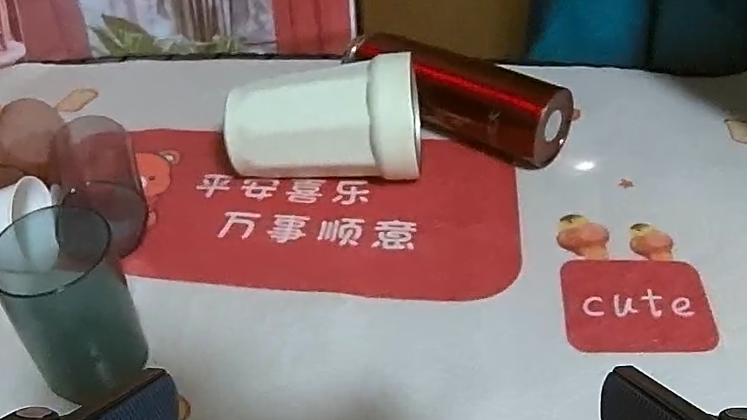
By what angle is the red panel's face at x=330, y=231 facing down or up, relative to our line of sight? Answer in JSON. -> {"direction": "up", "degrees": 50}
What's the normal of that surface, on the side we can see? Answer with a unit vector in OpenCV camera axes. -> [-0.04, -0.79, -0.61]
